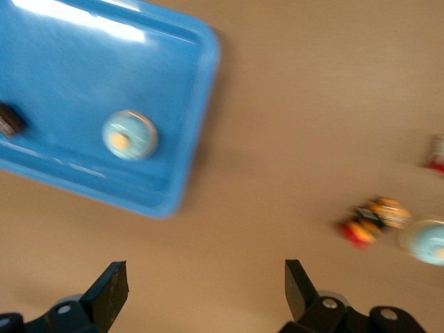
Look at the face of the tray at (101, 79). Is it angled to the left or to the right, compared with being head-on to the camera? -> To the left
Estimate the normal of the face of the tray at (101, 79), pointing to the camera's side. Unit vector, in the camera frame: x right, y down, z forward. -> (-0.12, 0.32, -0.94)
